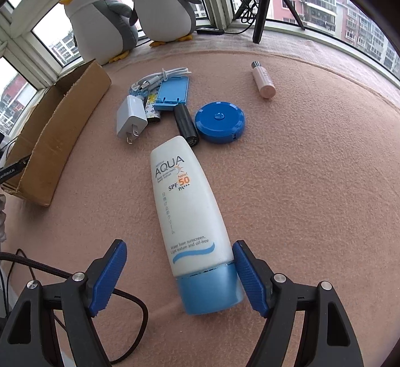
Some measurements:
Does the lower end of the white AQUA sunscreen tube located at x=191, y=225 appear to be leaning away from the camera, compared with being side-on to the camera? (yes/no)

No

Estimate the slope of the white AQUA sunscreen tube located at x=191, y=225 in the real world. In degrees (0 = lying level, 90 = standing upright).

3 degrees

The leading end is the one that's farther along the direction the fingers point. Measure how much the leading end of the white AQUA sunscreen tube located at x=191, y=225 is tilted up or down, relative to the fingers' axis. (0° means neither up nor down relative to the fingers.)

Up by 47 degrees

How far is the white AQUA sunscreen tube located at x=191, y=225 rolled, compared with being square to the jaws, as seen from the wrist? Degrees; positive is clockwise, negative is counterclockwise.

-19

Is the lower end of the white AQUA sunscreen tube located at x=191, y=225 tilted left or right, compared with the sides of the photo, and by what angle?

Right by 16 degrees

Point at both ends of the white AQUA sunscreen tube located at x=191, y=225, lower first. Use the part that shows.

x=215, y=311 and x=166, y=139

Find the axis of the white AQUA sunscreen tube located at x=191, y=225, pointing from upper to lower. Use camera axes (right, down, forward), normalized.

x=0.30, y=0.83, z=-0.48

